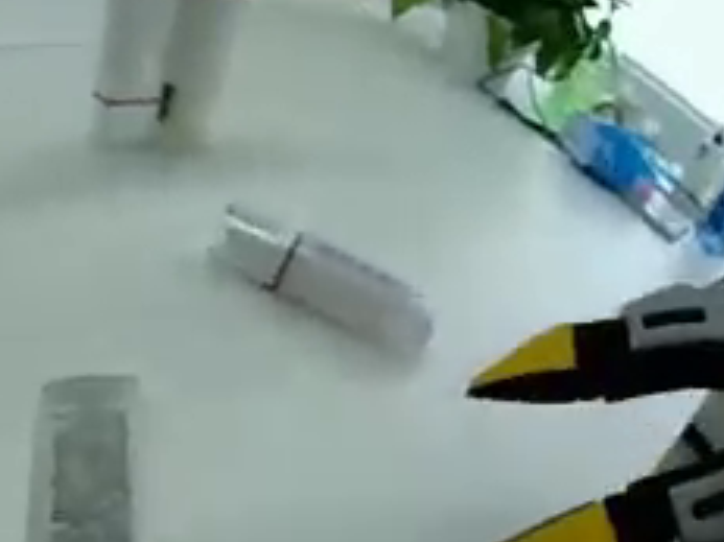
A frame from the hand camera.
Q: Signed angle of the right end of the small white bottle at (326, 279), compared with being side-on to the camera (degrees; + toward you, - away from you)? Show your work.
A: Ends: right (430, 334); left (219, 228)
Axis, left to right (right, down, forward): (0.90, 0.44, 0.05)
Result: -1
